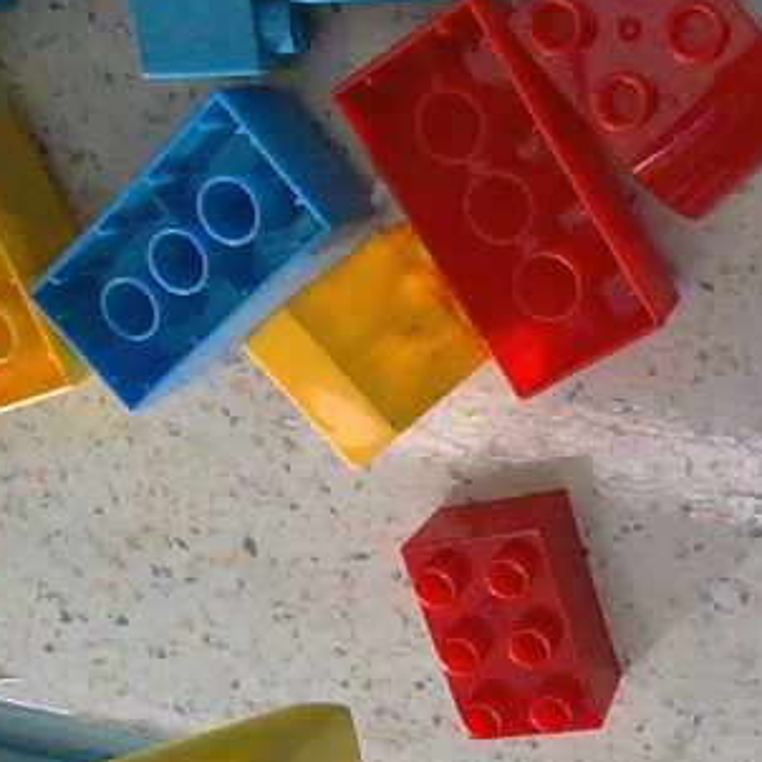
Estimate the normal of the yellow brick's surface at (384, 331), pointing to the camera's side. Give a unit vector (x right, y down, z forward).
x=0.14, y=-0.14, z=-0.98
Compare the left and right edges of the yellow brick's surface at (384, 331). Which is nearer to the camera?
Left
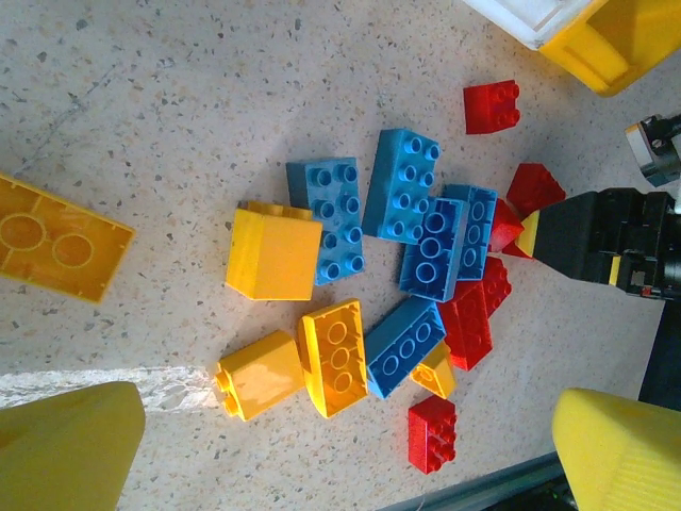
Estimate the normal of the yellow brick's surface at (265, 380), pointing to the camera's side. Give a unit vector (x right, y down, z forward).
x=0.58, y=0.18, z=-0.79
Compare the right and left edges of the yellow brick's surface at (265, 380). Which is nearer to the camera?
Left
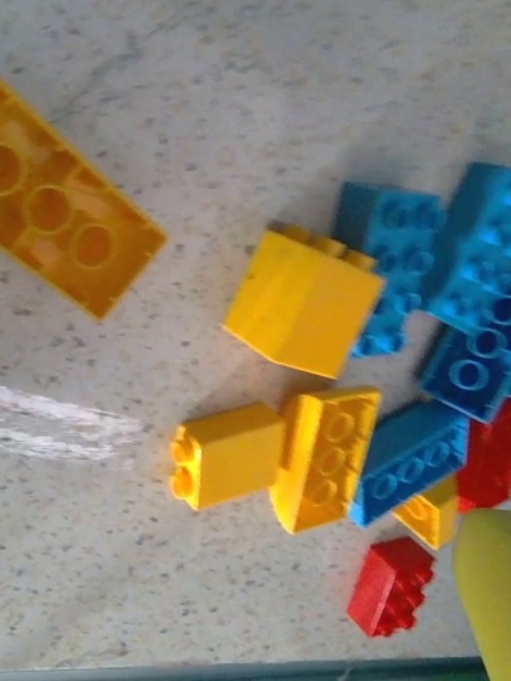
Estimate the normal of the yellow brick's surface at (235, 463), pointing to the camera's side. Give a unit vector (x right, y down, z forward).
x=0.56, y=0.38, z=-0.74
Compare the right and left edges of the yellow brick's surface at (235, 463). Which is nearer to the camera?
Left
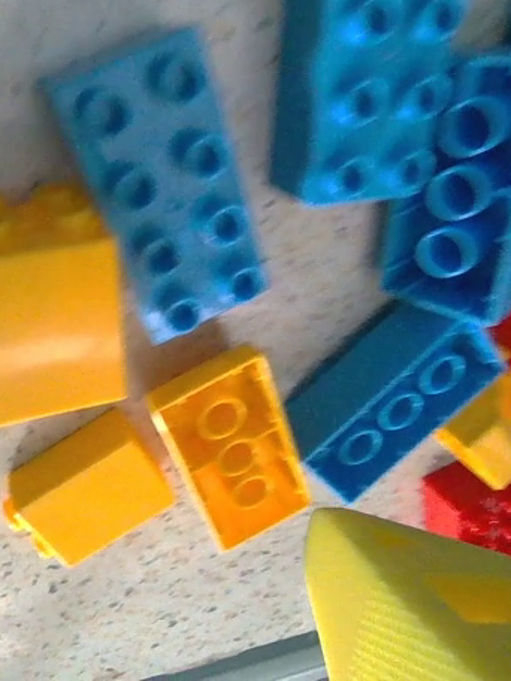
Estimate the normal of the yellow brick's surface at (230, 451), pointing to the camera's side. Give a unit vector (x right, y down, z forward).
x=0.48, y=0.44, z=-0.76
